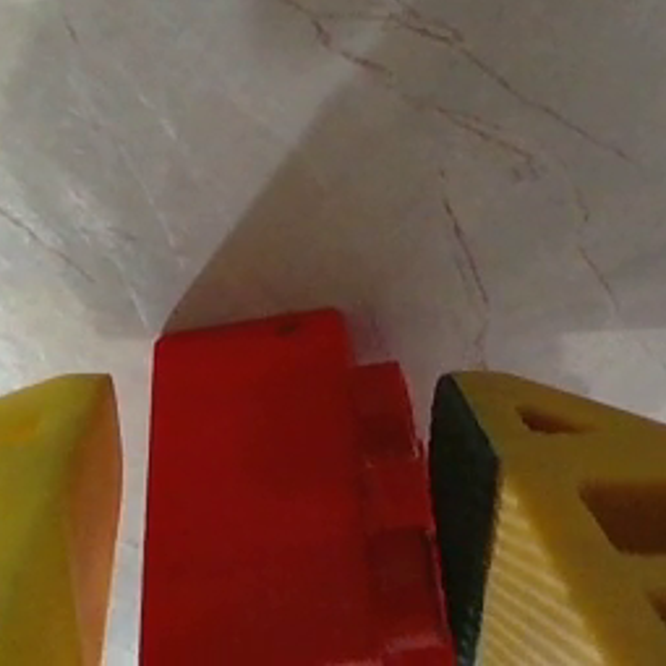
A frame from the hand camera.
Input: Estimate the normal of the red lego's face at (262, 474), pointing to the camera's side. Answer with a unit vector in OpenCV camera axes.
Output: x=-0.11, y=-0.62, z=-0.78
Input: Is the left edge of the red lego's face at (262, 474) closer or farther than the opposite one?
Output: Farther.
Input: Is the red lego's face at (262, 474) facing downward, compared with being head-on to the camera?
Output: No.
